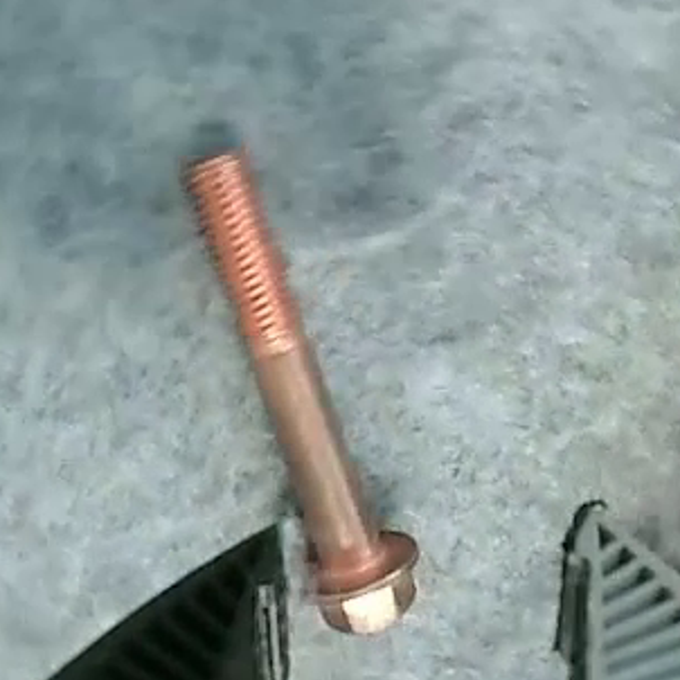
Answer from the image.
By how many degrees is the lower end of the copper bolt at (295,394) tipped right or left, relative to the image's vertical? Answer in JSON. {"direction": "right", "degrees": 20}
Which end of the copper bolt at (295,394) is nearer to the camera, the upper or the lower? upper
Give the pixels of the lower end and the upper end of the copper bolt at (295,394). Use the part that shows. (381,630) and (207,154)
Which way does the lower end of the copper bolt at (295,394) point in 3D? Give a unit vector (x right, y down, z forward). [0.32, 0.93, 0.20]
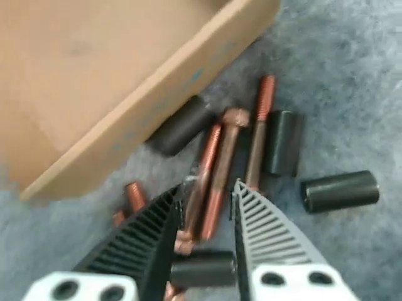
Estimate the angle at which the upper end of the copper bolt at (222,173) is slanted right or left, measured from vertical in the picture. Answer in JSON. {"direction": "right", "degrees": 13}
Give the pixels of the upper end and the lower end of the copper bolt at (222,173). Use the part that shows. (237,108) and (206,240)
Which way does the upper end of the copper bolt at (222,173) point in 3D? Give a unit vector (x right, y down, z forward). [0.23, -0.97, 0.05]
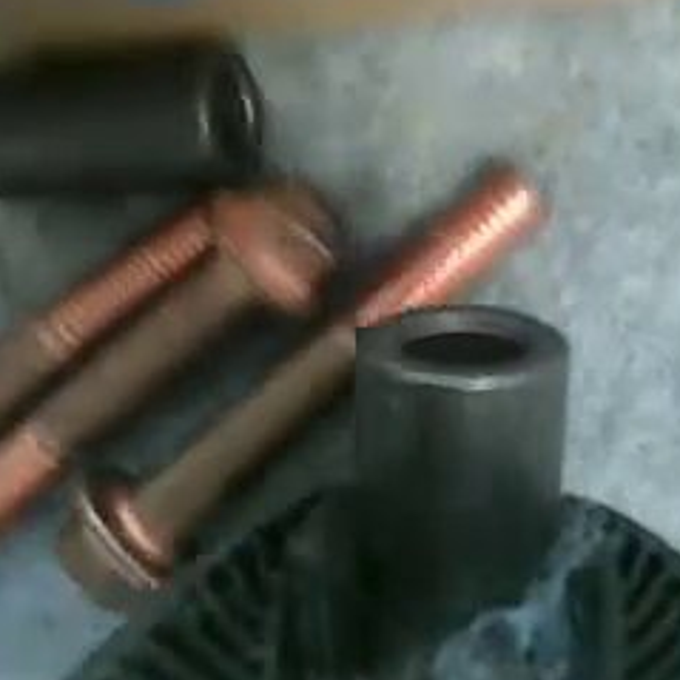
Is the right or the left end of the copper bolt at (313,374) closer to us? right
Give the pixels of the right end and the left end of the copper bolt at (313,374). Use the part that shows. (527,179) and (80,586)
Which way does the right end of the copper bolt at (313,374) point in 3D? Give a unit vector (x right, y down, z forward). [0.72, -0.66, -0.23]
